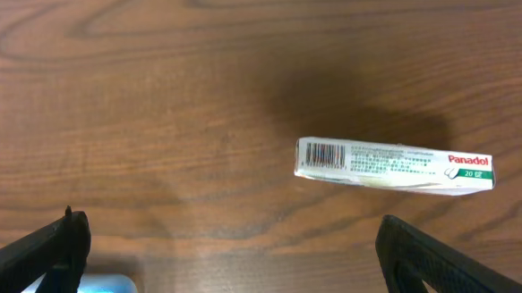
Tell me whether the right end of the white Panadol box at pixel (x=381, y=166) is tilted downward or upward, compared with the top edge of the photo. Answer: down
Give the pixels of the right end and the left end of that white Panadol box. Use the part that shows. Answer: (x=494, y=182) and (x=296, y=153)
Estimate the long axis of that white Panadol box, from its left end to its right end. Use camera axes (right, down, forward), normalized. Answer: [0.99, 0.14, -0.09]
